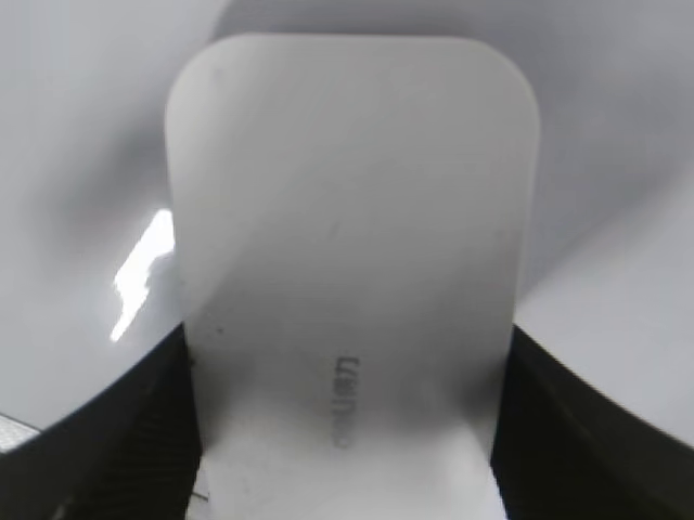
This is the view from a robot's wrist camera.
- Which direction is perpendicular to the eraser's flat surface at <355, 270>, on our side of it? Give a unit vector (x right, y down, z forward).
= (-0.04, 0.39, -0.92)
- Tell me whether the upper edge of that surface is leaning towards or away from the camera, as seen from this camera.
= towards
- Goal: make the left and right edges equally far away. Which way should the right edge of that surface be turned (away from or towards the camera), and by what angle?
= turn it away from the camera by 1 deg
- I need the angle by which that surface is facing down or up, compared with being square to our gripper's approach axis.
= up by 4 deg
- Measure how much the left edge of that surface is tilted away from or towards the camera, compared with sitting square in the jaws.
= away by 3 deg
